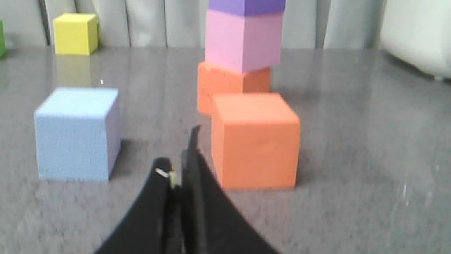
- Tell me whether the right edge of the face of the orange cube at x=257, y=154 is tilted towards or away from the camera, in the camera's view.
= away
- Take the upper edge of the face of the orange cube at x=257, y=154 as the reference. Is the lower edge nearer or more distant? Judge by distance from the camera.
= more distant
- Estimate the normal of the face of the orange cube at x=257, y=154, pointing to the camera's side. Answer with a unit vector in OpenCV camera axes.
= x=0.15, y=0.40, z=-0.90
